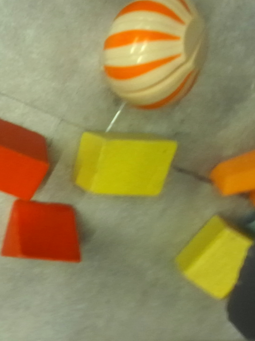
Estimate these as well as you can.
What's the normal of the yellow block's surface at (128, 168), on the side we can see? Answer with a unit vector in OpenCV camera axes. (0.37, 0.39, -0.84)
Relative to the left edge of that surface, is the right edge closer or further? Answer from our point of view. further
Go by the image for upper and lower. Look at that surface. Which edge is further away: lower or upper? the lower edge
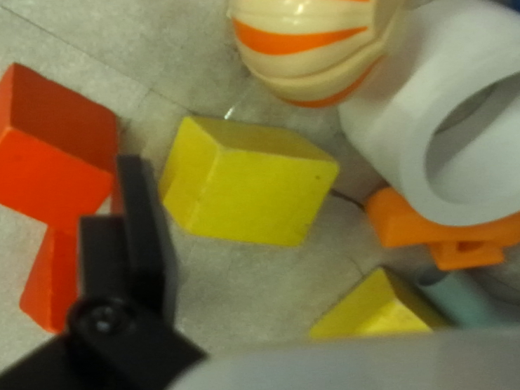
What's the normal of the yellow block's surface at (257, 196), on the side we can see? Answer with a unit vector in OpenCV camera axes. (0.34, 0.54, -0.77)
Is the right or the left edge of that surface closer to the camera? the left edge
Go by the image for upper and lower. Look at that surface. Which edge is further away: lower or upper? the lower edge
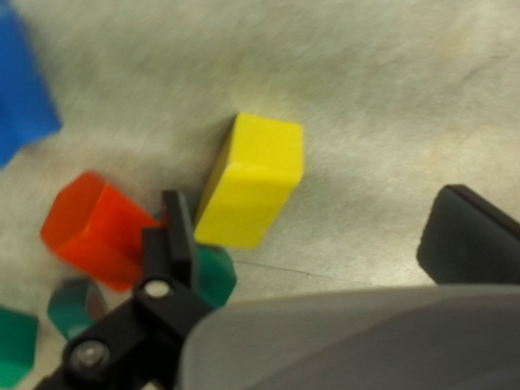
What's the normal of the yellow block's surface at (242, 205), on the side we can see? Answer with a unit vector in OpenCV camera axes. (0.13, 0.70, -0.70)
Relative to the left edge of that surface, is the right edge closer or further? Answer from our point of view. further
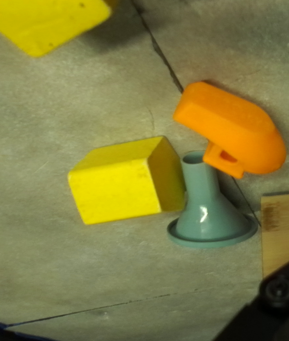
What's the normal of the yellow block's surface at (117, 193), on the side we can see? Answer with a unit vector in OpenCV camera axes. (-0.41, 0.28, -0.87)
